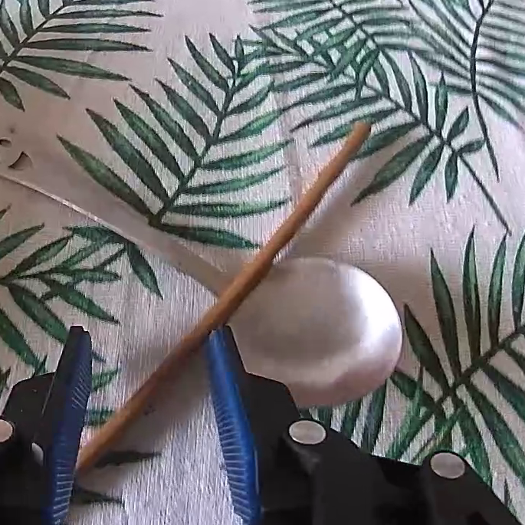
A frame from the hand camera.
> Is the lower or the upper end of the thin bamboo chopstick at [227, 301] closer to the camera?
Lower
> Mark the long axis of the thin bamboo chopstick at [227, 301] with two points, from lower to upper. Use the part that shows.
[73, 467] and [367, 124]
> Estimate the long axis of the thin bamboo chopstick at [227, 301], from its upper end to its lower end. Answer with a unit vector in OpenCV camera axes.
[-0.60, 0.73, -0.33]
